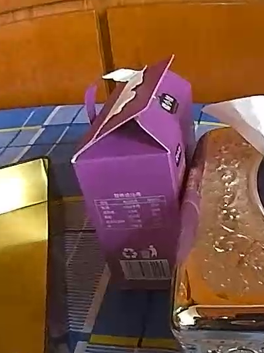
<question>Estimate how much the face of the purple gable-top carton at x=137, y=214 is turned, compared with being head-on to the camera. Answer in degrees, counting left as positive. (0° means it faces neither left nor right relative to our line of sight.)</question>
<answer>12</answer>
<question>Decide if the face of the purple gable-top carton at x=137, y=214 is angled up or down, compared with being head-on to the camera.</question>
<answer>Down</answer>
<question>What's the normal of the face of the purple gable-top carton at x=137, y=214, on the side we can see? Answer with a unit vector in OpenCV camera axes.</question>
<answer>x=-0.18, y=0.56, z=-0.81</answer>
